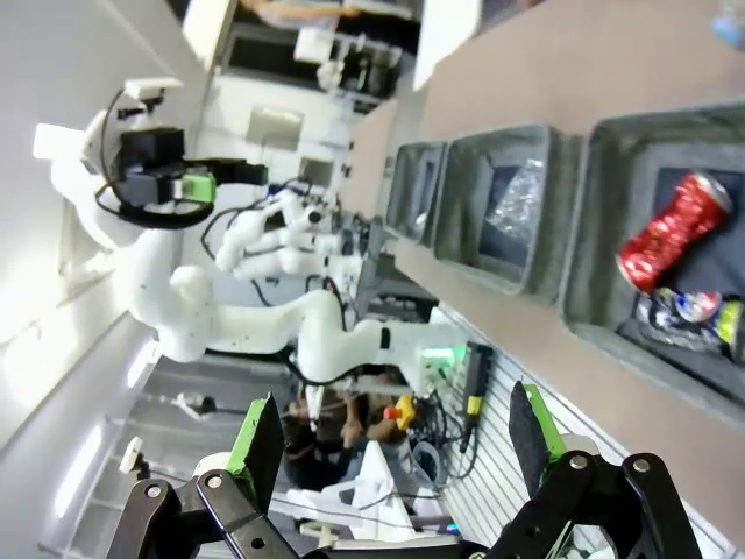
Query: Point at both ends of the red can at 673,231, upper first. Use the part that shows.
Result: 718,182 and 625,278
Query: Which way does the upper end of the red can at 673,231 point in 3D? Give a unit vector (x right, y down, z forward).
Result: (0.32, -0.60, -0.73)
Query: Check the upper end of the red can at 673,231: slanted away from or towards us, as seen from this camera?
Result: Towards.
